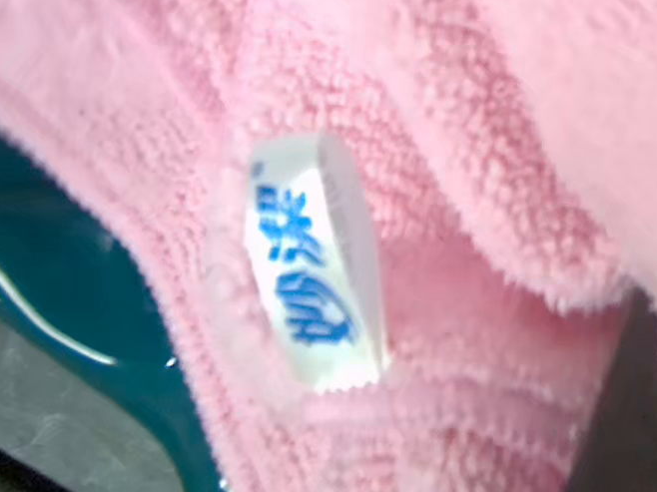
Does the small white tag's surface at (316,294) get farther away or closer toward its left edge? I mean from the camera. Farther away
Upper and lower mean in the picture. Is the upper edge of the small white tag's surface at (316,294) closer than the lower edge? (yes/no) Yes
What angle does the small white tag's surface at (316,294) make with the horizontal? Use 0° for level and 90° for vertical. 15 deg
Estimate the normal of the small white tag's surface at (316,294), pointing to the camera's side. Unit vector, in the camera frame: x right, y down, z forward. [-0.54, 0.47, -0.70]
